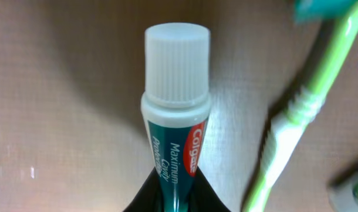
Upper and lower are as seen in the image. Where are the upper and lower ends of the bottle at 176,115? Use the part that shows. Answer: 175,23 and 176,211
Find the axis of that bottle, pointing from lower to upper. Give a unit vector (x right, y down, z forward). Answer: x=0.00, y=-0.95, z=-0.31
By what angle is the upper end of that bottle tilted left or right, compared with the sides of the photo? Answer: 0 deg
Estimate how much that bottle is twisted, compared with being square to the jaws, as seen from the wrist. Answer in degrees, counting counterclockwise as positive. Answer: 1
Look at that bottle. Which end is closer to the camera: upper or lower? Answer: Upper
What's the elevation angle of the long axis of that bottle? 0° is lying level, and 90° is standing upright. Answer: 19 deg
